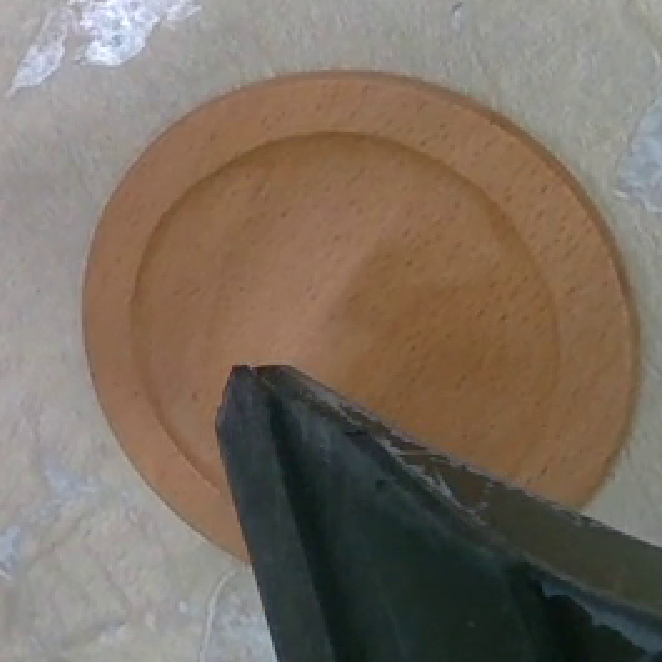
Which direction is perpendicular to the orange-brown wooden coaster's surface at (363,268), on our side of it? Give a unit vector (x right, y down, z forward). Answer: [-0.21, 0.33, -0.92]
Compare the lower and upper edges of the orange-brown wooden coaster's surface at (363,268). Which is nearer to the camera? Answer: The upper edge
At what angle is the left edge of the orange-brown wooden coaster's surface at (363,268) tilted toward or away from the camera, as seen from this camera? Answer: Away from the camera by 11°
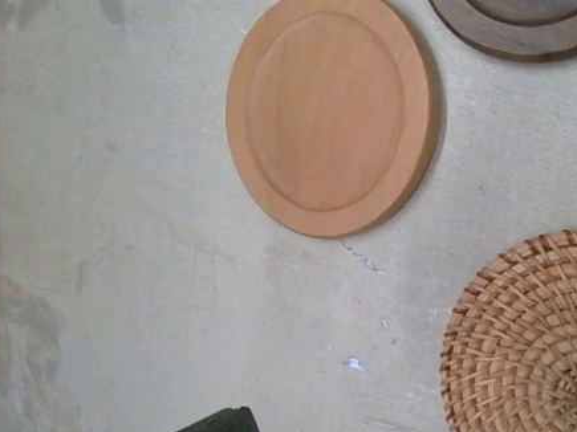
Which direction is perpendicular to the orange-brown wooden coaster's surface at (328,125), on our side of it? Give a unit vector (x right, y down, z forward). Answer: [-0.62, 0.00, -0.78]
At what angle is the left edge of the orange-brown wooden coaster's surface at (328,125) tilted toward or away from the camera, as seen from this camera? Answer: Away from the camera by 35°
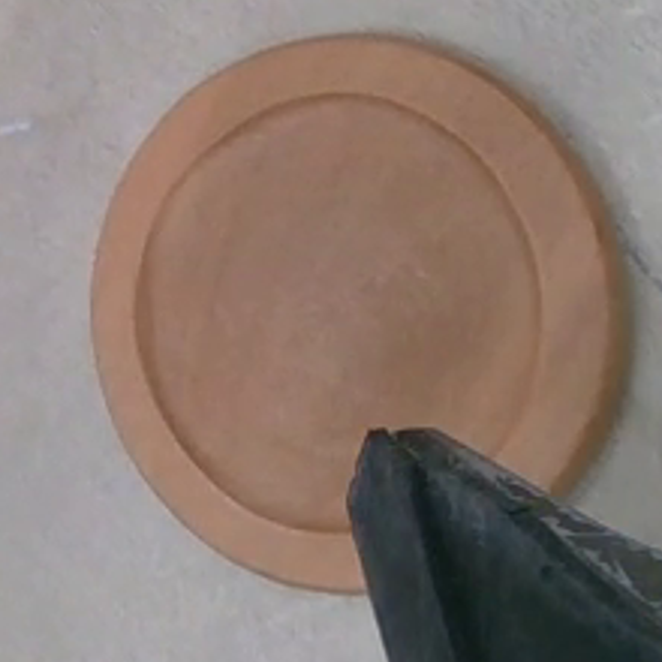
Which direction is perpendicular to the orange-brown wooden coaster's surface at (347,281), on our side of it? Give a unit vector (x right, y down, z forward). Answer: [-0.41, 0.04, -0.91]
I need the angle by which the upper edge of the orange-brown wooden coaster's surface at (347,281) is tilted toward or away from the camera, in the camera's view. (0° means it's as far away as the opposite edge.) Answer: Toward the camera by 1°
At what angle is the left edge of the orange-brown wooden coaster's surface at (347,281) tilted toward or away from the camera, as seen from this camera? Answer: Away from the camera by 24°
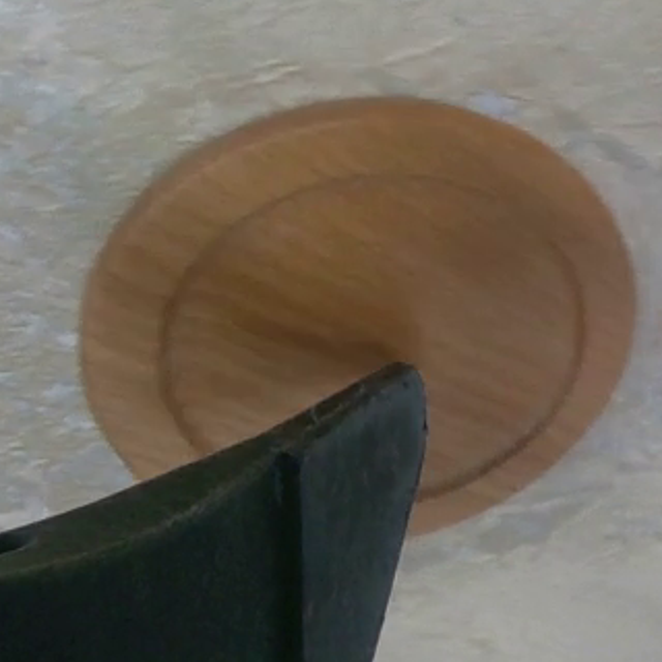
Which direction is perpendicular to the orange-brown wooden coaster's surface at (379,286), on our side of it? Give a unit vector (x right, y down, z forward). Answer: [0.07, 0.52, -0.85]
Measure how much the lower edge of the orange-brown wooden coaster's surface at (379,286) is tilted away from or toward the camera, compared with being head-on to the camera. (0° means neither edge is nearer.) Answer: Away from the camera by 29°
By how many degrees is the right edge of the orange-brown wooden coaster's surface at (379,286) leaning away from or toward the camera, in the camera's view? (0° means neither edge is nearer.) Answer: Away from the camera by 7°
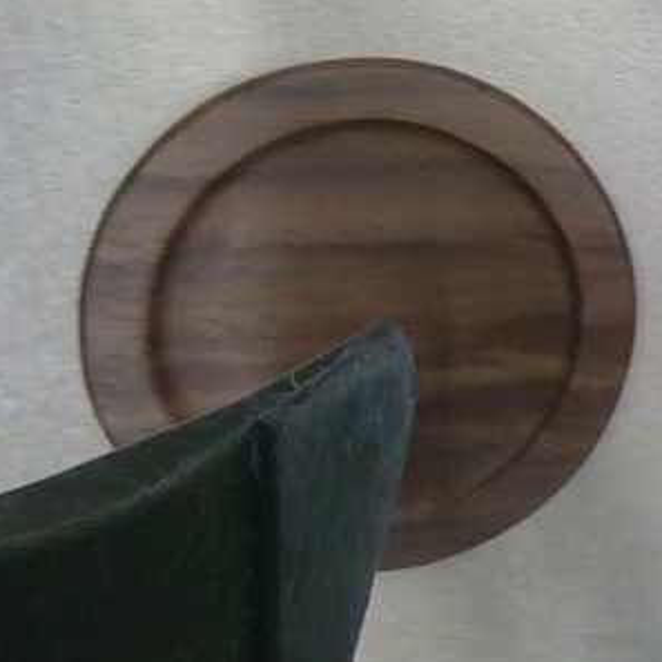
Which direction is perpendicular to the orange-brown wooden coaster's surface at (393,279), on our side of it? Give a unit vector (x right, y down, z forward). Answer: [-0.04, 0.26, -0.96]
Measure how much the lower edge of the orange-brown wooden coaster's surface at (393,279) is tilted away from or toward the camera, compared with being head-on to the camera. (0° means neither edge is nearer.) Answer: Away from the camera by 12°
